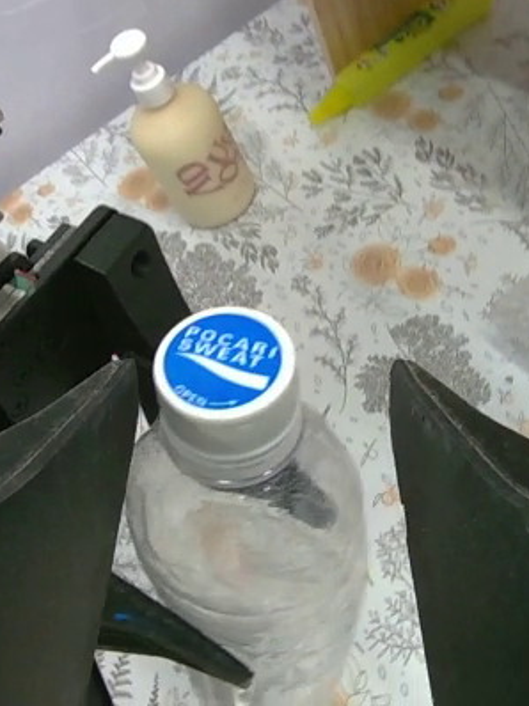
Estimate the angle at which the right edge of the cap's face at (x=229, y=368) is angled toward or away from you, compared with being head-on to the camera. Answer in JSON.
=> {"direction": "toward", "degrees": 6}
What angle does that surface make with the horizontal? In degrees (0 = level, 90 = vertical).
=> 19 deg
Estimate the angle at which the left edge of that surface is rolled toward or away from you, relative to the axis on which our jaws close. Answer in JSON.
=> {"direction": "away", "degrees": 2}
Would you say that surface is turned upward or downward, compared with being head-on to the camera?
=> up
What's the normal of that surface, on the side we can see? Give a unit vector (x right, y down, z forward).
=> x=-0.04, y=-0.62, z=-0.78
